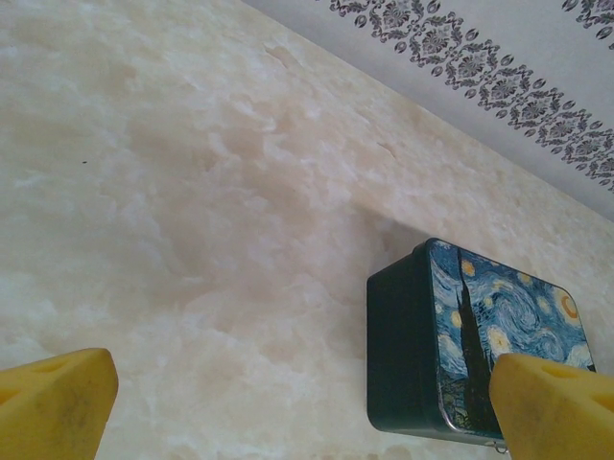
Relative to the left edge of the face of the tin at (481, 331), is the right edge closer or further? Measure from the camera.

further

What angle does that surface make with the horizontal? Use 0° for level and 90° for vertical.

0 degrees

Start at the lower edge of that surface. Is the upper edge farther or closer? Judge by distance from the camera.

farther

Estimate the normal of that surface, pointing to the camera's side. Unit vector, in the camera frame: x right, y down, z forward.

x=0.47, y=-0.43, z=-0.77

